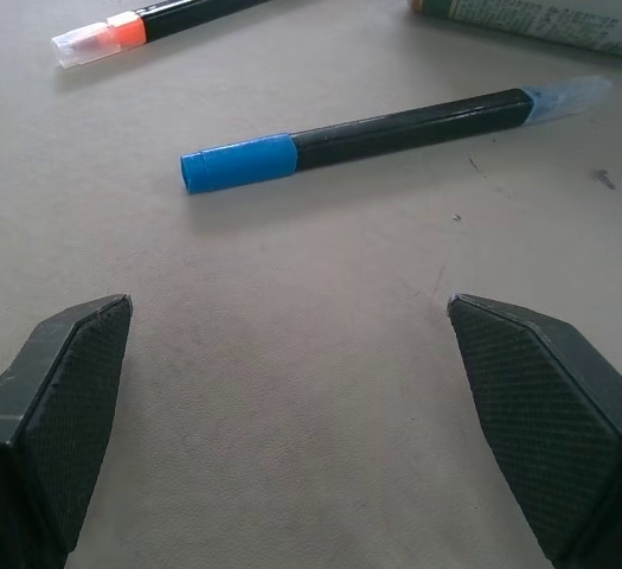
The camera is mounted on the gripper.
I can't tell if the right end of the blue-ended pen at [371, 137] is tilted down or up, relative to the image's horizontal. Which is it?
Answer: up
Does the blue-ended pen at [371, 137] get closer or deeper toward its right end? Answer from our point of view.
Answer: deeper
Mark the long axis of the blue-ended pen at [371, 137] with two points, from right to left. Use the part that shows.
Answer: [611, 86] and [183, 178]
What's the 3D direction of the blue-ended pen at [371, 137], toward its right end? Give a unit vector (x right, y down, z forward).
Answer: (0.92, -0.25, 0.30)
